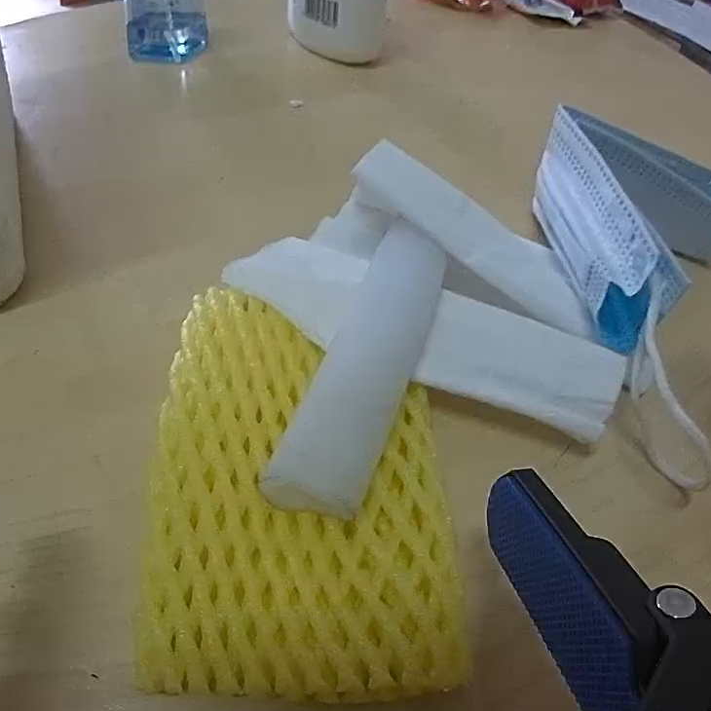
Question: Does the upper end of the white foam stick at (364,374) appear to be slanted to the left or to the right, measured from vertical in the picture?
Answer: Right

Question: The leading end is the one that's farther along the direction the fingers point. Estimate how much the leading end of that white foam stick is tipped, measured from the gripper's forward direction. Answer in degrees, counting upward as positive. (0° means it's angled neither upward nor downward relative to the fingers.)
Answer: 30

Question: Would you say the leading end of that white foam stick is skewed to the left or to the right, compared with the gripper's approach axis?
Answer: Right

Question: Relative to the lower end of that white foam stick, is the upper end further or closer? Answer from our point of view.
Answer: Further

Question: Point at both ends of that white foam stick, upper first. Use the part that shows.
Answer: (419,227) and (303,518)

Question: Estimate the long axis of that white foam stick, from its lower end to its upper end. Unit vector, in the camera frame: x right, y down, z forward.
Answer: (0.29, -0.71, 0.64)

